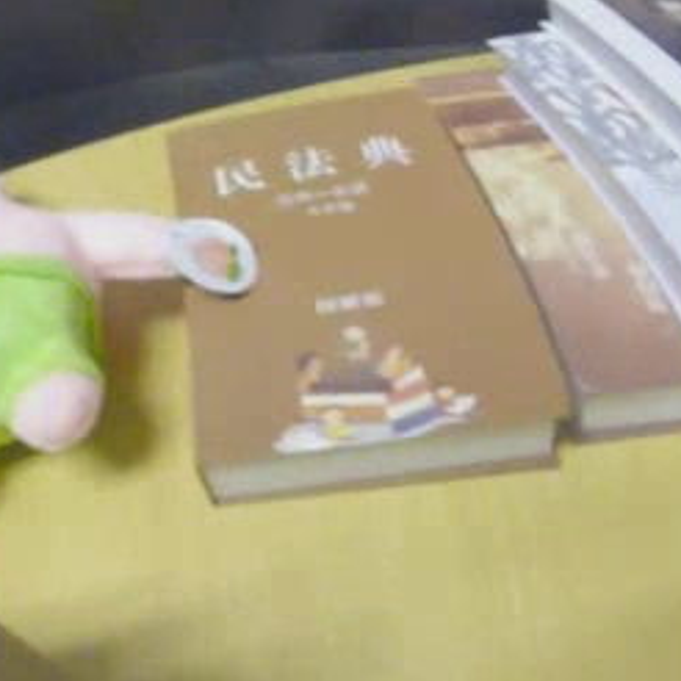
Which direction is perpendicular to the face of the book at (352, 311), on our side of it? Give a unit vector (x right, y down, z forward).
(-0.15, -0.64, -0.75)

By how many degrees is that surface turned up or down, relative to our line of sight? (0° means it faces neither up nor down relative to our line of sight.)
Up by 42 degrees.

